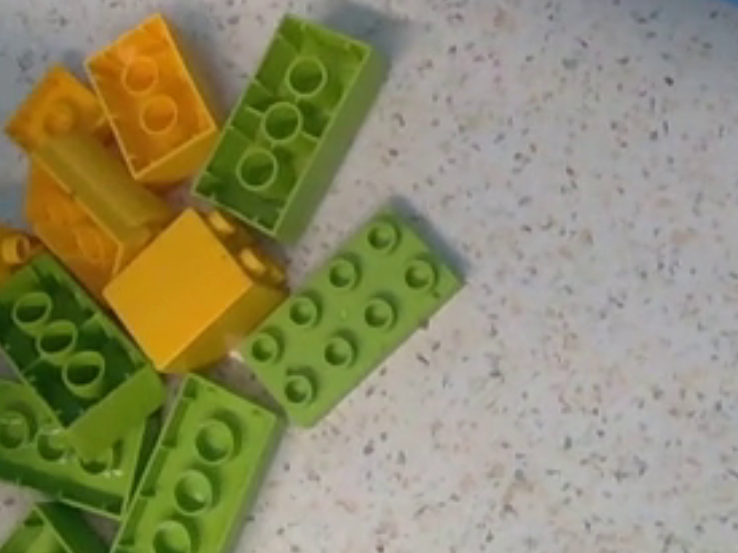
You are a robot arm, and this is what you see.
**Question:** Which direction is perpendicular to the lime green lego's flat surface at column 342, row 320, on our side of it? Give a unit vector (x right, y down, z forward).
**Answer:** x=-0.24, y=-0.14, z=-0.96

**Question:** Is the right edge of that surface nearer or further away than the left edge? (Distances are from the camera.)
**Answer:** Nearer.

